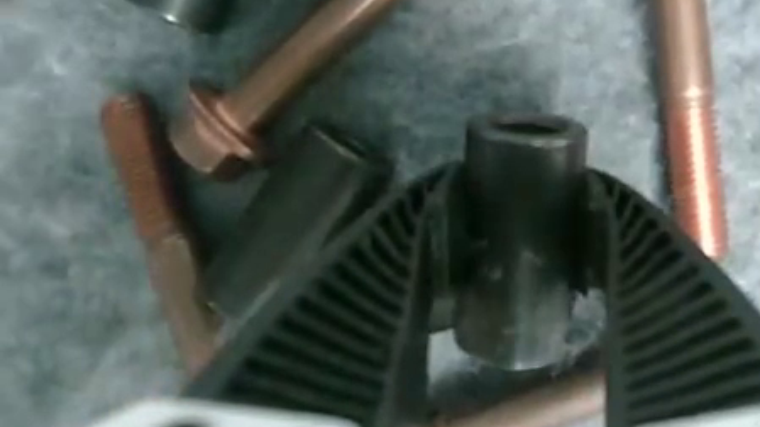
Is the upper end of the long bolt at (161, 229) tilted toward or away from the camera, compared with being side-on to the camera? away
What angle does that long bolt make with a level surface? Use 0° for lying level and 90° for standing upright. 3 degrees
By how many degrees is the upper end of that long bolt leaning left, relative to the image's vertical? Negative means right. 17
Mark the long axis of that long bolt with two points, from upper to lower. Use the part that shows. (119, 94) and (203, 368)
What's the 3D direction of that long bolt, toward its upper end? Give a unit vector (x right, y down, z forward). [-0.36, -0.93, 0.07]
